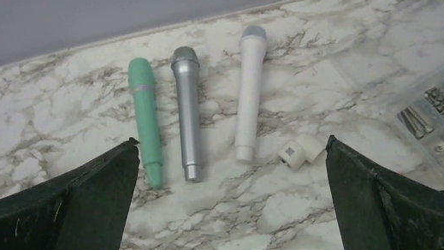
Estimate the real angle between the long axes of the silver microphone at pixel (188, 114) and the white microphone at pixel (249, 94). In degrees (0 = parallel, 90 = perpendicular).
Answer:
13°
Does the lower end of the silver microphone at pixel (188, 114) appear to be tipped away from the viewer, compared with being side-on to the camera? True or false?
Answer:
False
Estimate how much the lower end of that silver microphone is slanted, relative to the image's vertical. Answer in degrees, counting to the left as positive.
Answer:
-4
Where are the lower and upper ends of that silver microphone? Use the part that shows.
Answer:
(193, 182) and (184, 46)
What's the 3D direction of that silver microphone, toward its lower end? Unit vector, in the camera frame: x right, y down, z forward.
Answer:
[0.11, 0.92, -0.38]
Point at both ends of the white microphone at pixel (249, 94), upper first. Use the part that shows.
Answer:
(254, 25) and (244, 162)
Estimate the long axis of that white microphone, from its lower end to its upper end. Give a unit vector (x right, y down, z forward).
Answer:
[0.10, -0.95, 0.30]
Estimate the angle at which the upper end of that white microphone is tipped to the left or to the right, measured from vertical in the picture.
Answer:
Right by 4°
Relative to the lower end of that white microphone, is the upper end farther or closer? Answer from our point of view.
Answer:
Farther
